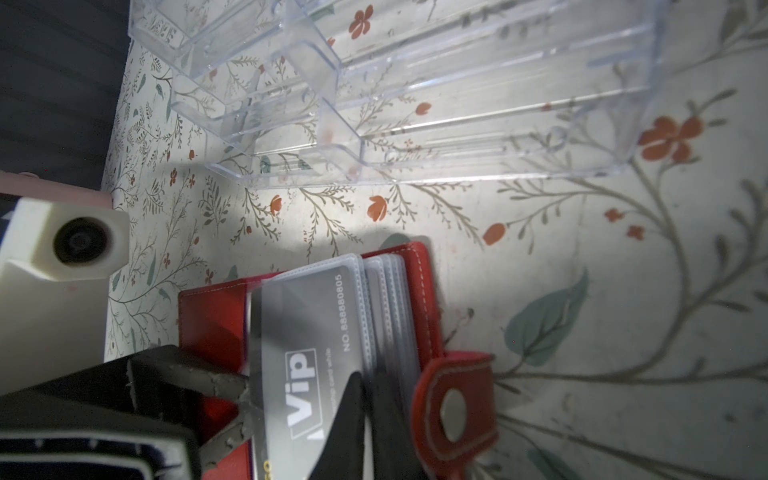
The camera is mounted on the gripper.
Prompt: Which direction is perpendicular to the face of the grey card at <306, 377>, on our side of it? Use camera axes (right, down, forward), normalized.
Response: x=-0.41, y=-0.08, z=-0.91

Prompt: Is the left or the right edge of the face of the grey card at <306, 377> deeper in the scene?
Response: the left edge

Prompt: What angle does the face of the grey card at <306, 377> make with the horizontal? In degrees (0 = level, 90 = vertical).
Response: 8 deg

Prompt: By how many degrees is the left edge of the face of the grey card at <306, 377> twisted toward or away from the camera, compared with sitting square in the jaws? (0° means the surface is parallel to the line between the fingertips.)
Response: 26 deg away from the camera

